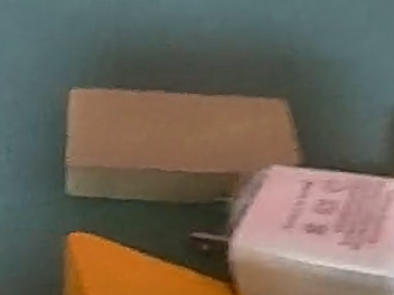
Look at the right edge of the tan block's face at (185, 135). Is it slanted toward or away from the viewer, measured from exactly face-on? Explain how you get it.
Normal (right, down, forward): (0.14, -0.60, -0.79)
Result: Away

